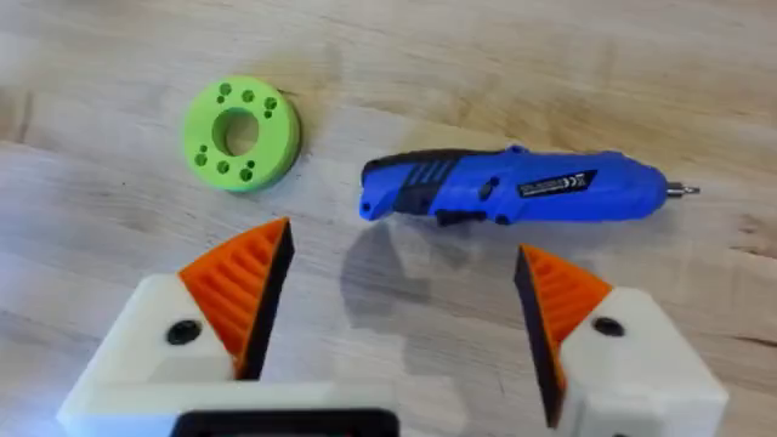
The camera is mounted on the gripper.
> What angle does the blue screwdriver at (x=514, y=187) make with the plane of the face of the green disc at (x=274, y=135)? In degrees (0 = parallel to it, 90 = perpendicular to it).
3 degrees
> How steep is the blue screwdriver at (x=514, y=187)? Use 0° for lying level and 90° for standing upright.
3 degrees
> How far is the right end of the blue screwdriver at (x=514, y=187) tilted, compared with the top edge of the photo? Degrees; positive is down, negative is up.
1
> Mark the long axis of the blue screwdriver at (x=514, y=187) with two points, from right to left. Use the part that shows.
(x=699, y=190) and (x=359, y=184)
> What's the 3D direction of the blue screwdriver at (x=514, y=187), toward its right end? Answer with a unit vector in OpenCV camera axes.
[0.98, 0.03, -0.18]
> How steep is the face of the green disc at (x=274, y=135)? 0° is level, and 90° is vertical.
0 degrees
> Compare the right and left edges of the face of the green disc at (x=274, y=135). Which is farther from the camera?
the left edge
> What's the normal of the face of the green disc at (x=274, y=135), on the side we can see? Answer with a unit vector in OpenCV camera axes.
[-0.12, -0.05, -0.99]
